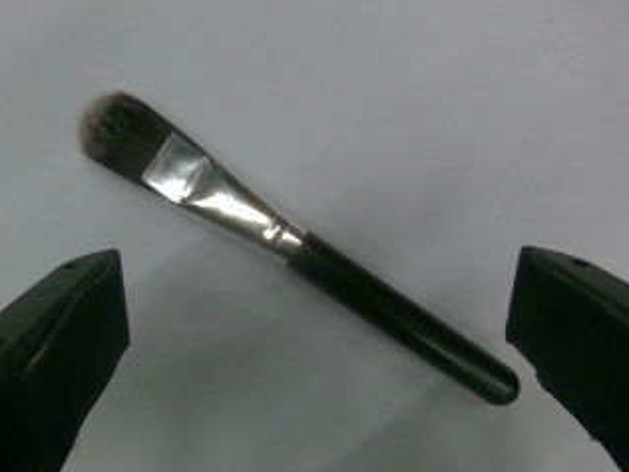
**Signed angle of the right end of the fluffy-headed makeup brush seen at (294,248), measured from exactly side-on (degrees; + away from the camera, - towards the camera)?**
2

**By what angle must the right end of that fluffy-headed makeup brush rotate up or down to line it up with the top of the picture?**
Turn it up by 34°

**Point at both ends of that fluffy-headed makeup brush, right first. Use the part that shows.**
(516,395) and (86,109)

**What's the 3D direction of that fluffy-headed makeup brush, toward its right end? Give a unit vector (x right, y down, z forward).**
(0.83, 0.55, 0.05)

